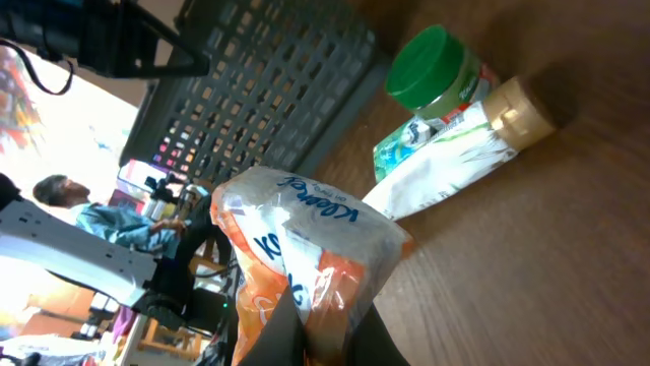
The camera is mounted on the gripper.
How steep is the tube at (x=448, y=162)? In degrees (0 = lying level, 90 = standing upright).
4 deg
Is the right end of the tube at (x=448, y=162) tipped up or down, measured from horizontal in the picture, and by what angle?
up by 35 deg
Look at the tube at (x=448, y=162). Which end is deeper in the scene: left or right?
left
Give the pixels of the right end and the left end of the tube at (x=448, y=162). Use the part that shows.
(x=536, y=100) and (x=373, y=215)
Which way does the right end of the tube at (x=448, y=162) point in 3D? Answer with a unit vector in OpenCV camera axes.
[0.54, -0.51, -0.67]
